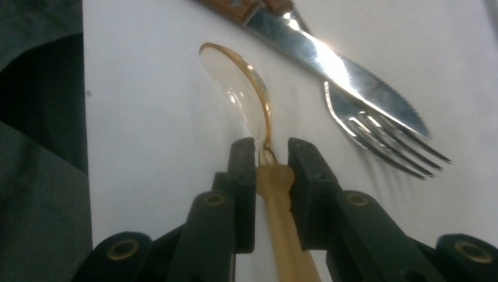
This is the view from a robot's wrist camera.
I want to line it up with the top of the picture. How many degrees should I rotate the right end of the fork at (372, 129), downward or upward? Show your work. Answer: Ends: right (435, 175); left (318, 90)
Result: Turn it upward by 36 degrees
